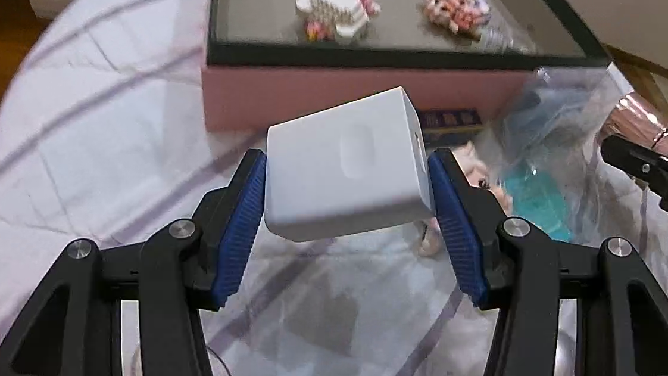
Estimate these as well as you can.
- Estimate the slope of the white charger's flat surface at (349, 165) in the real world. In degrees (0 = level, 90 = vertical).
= 38 deg
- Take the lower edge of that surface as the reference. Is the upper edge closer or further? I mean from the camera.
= Further
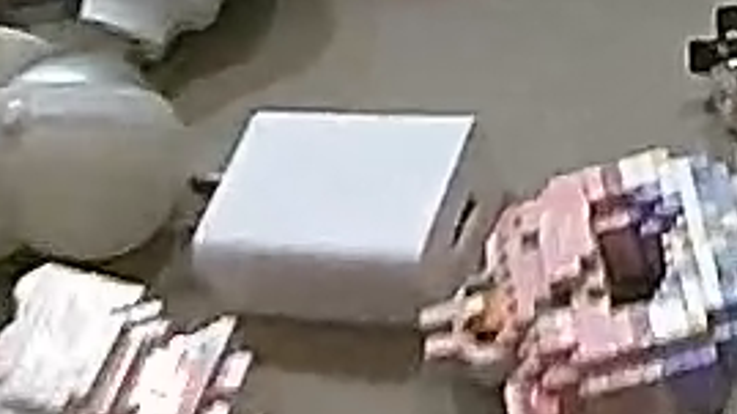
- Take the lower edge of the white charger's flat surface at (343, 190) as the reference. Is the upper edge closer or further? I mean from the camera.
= Further
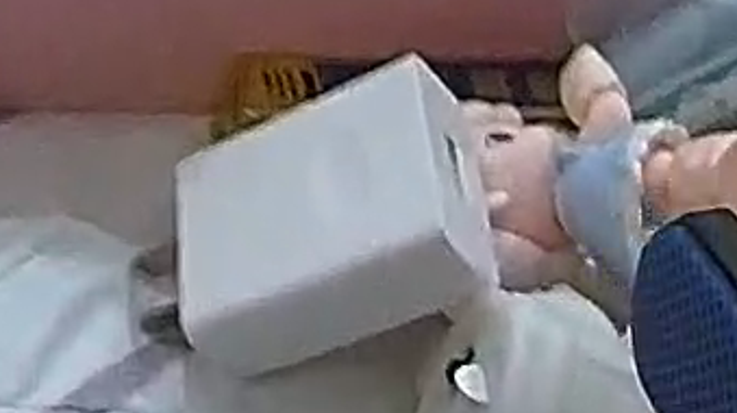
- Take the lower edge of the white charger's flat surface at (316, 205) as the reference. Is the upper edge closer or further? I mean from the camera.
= Further
